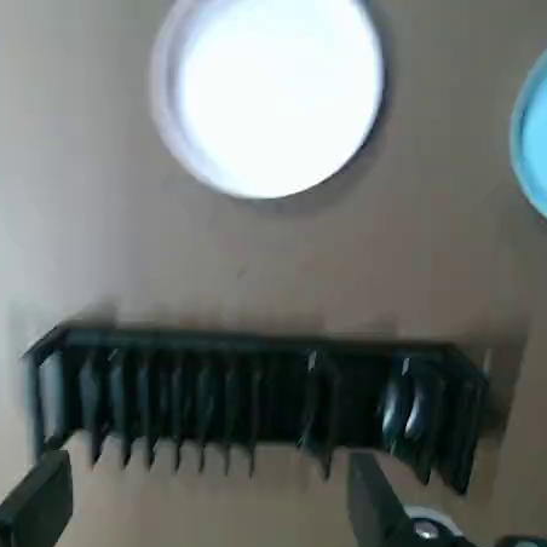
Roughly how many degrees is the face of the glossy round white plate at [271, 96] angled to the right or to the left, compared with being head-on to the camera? 0 degrees
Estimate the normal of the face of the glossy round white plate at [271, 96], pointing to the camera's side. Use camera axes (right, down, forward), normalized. x=0.00, y=0.24, z=-0.97
